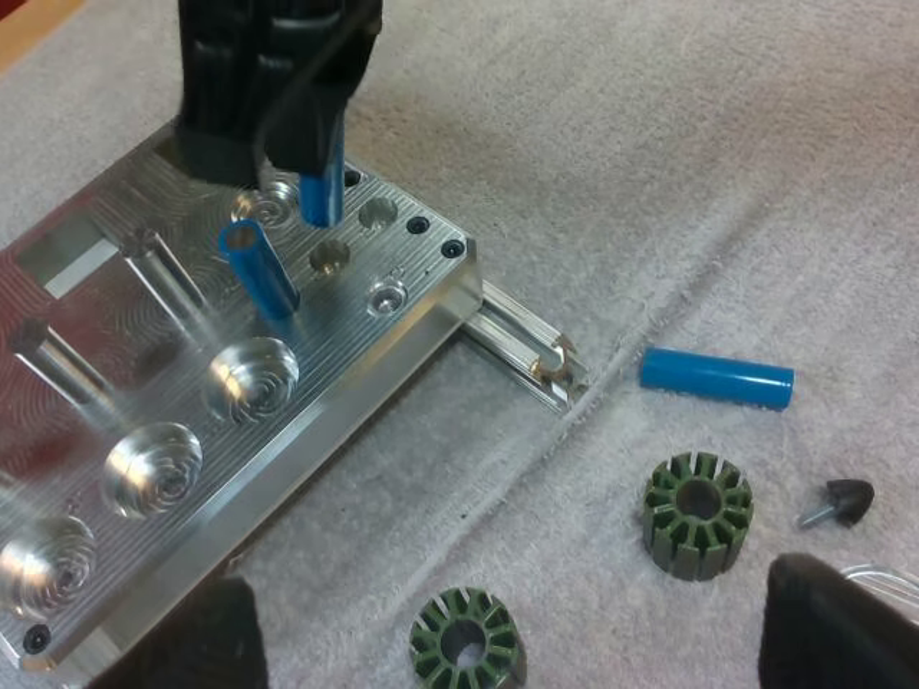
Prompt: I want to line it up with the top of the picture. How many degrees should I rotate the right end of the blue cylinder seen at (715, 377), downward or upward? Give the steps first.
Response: Ends: right (792, 389); left (641, 366)
Result: Turn it up by 9°.

